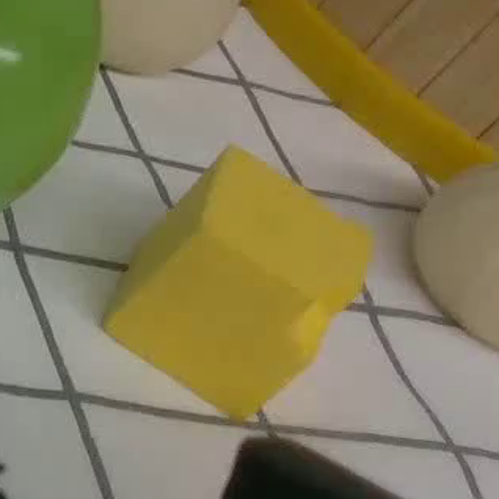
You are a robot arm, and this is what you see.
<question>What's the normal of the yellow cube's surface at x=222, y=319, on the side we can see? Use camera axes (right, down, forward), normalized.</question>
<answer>(-0.15, 0.50, -0.85)</answer>
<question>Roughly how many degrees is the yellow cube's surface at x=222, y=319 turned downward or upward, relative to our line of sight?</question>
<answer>down by 33 degrees</answer>
